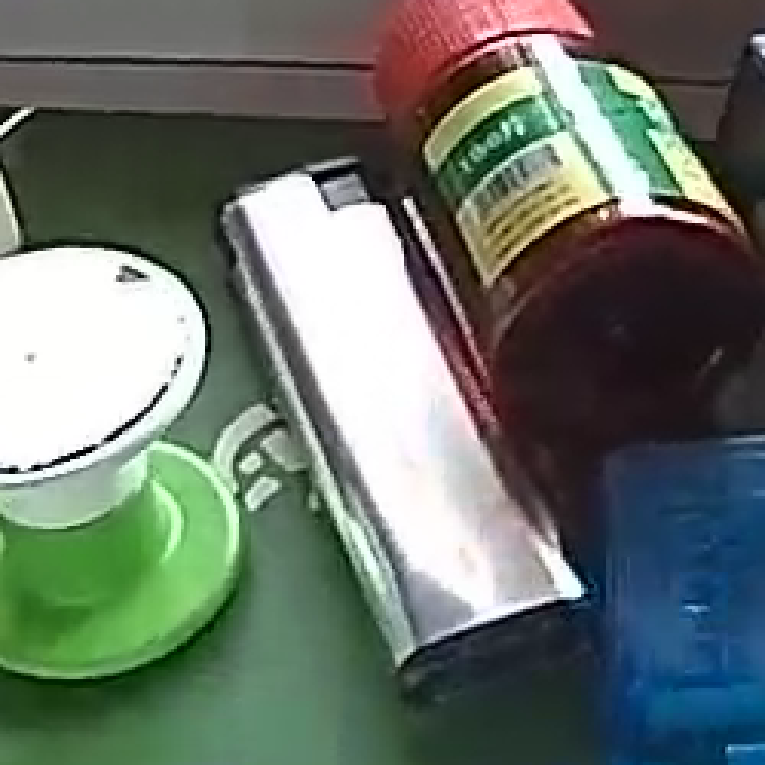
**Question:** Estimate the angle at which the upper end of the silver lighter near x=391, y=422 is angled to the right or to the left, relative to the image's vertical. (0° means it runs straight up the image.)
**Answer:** 24° to the left

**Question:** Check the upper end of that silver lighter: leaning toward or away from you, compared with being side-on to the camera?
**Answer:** away from me

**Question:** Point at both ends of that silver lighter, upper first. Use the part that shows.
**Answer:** x=280, y=173 and x=505, y=671

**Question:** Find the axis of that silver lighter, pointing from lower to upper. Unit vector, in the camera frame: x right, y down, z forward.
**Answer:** x=-0.30, y=-0.65, z=0.70

